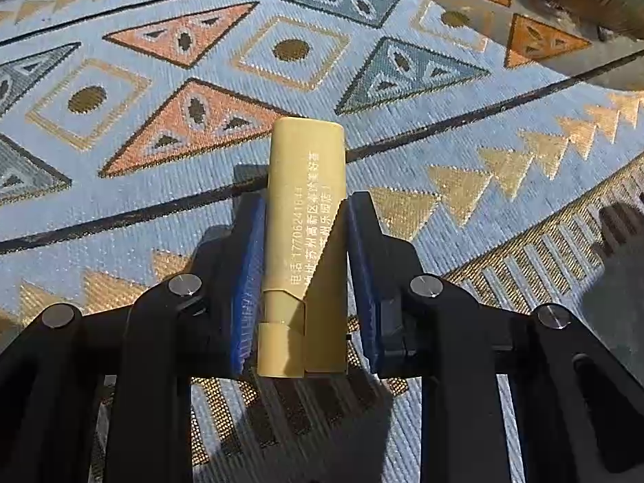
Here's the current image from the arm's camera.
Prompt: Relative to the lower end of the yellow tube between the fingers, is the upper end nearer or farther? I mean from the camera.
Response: farther

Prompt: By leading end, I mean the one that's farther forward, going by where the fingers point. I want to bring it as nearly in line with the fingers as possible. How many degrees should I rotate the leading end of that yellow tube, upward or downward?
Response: turn it down by 40 deg

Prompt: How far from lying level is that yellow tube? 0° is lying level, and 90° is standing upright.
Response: 8 deg

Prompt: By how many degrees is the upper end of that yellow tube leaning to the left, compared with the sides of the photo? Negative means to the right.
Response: -2

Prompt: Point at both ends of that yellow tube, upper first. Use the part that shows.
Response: column 307, row 118 and column 298, row 378

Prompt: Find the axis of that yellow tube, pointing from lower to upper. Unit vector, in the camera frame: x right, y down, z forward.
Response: x=0.01, y=-0.96, z=0.27

